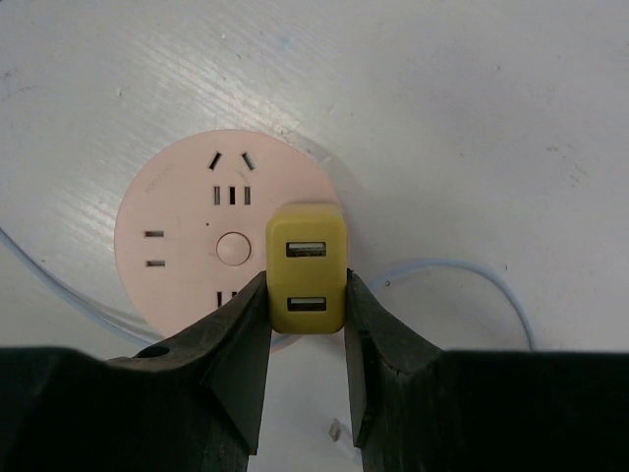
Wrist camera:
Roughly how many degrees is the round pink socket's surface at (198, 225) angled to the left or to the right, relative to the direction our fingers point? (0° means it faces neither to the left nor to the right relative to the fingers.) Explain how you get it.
Normal (right, down, forward): (0.03, 0.16, -0.99)
Fingers: (0.02, -0.77, 0.64)
Result: to the right by 5°
